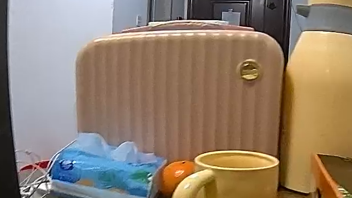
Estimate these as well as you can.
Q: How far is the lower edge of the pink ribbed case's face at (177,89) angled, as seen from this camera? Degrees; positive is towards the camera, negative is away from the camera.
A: -2
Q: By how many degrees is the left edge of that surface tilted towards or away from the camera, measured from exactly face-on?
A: 10 degrees away
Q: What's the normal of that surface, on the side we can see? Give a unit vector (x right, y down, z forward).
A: [-0.18, 0.07, -0.98]
